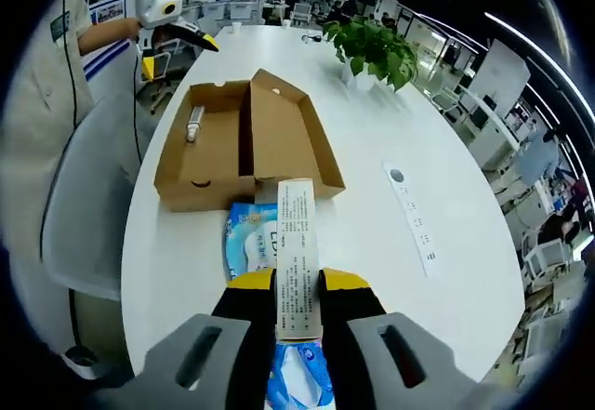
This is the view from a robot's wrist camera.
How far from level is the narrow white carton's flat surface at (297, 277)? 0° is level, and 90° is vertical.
10°.

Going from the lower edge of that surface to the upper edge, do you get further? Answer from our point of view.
Yes.

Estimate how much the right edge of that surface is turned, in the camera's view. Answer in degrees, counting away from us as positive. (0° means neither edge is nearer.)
-1

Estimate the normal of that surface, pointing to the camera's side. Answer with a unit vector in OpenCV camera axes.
(-0.01, -0.52, -0.85)

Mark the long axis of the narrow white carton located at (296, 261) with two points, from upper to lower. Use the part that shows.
(295, 179) and (298, 340)

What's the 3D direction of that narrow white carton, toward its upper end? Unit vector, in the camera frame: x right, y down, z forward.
(-0.02, -0.86, 0.52)

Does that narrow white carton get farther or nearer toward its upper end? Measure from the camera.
Farther.

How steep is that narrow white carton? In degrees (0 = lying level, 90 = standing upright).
3°.

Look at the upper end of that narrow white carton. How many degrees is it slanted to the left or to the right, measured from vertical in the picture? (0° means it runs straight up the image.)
Left by 1°.

